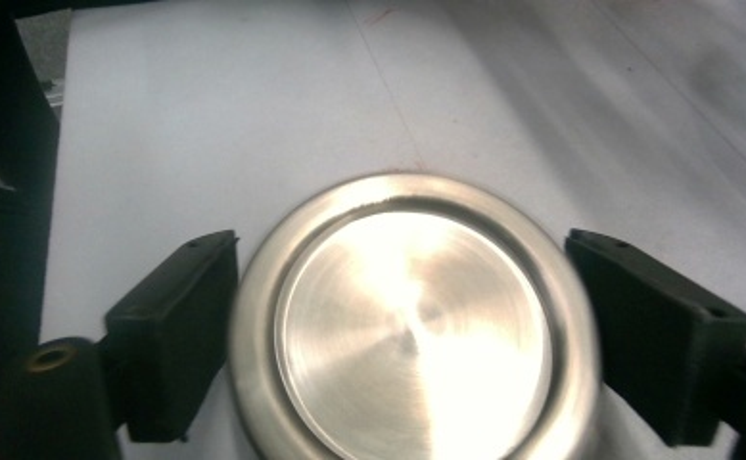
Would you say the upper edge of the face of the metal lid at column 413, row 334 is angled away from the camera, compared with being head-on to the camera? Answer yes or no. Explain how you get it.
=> Normal (right, down, forward): (0.00, -0.54, -0.84)
Result: Yes.
